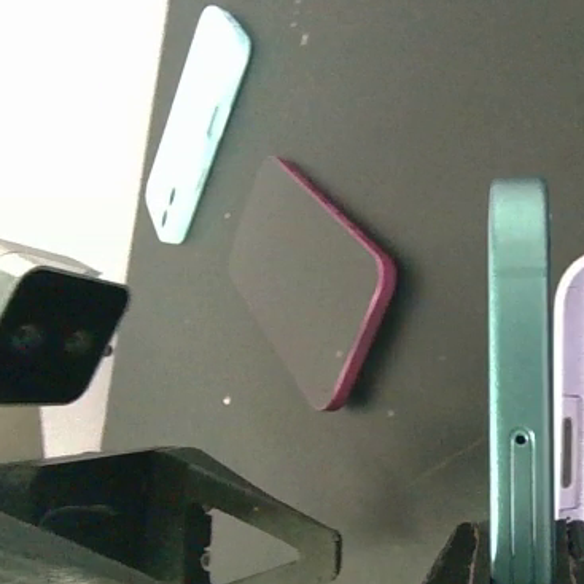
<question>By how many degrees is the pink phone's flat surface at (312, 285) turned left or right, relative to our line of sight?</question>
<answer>63 deg left</answer>
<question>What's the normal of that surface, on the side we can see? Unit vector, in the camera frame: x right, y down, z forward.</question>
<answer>(-0.89, -0.16, -0.43)</answer>
